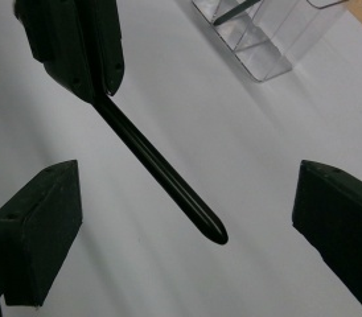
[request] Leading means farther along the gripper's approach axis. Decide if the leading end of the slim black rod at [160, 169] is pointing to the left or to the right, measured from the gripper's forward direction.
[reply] To the left
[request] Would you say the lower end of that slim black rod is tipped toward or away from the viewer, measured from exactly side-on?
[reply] Toward the viewer
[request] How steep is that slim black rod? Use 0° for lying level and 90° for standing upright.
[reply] 11 degrees
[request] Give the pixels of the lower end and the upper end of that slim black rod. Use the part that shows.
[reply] [225, 243] and [97, 96]
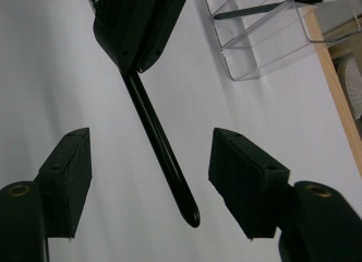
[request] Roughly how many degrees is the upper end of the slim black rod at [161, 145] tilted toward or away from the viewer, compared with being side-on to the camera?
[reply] 8 degrees away from the viewer
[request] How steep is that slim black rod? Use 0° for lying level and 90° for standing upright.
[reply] 9 degrees
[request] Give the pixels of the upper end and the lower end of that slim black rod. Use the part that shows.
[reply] [128, 71] and [196, 226]
